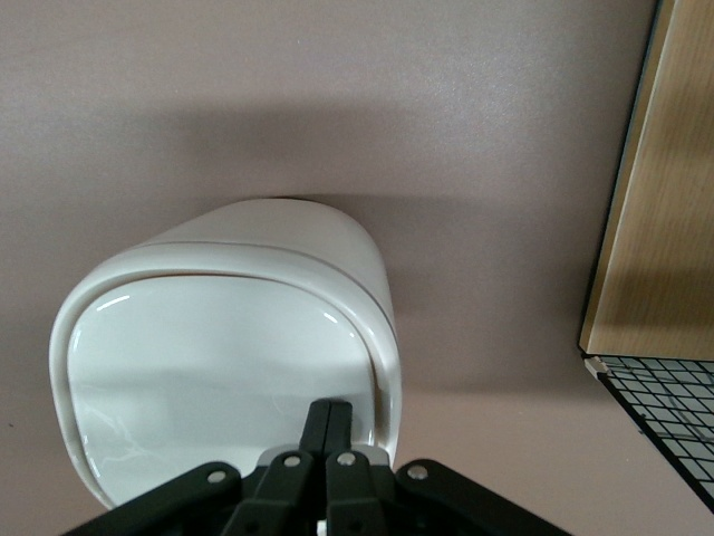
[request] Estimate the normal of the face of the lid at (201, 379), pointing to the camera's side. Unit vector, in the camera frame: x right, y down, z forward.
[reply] (-0.04, 0.33, -0.94)
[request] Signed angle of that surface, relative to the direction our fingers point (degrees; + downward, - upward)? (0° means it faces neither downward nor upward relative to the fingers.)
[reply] 12
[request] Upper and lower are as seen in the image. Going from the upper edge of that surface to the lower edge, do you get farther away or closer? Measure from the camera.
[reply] farther away
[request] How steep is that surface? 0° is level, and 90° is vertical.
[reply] 1 degree
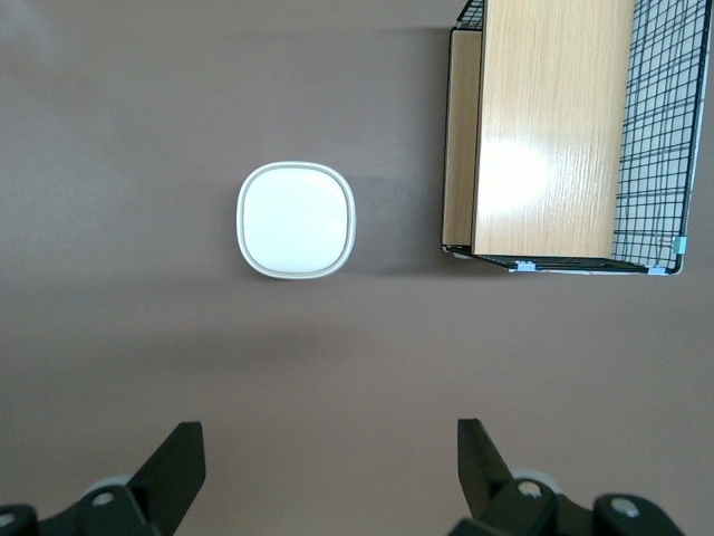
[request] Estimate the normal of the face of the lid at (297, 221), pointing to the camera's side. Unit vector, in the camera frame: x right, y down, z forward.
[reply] (0.06, 0.08, -0.99)
